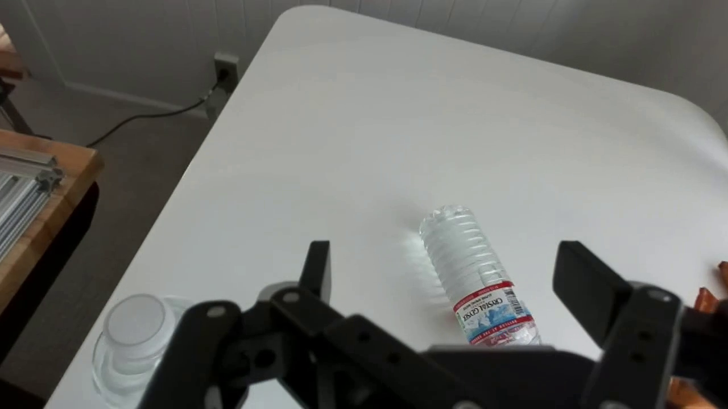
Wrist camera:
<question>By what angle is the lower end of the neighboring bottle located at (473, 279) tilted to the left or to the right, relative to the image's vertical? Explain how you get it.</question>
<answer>Ends: lower (513, 356); upper (438, 209)
Result: 27° right</answer>
